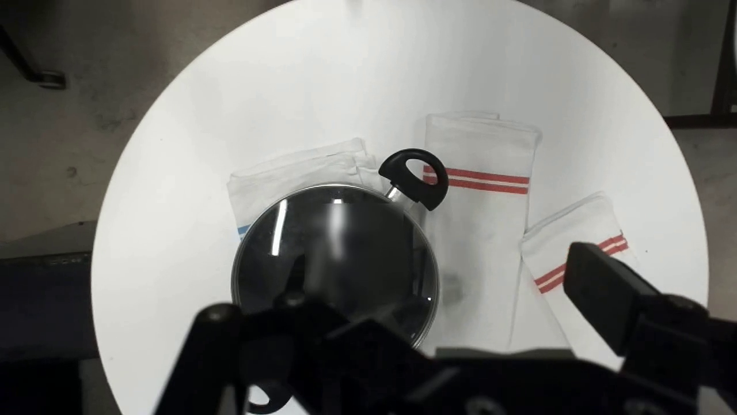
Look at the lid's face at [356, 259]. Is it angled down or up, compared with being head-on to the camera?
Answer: down
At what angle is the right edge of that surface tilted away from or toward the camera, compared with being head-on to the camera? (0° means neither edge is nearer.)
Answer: 5 degrees toward
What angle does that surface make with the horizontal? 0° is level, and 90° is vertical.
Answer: 4 degrees
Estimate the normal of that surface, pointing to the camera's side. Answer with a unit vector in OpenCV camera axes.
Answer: x=-0.05, y=0.15, z=-0.99
